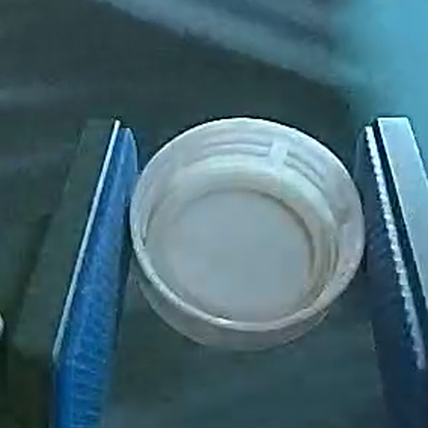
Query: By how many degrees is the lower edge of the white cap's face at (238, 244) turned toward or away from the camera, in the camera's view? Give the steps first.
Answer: Normal (right, down, forward): [0.06, -0.14, -0.99]
Result: 6° toward
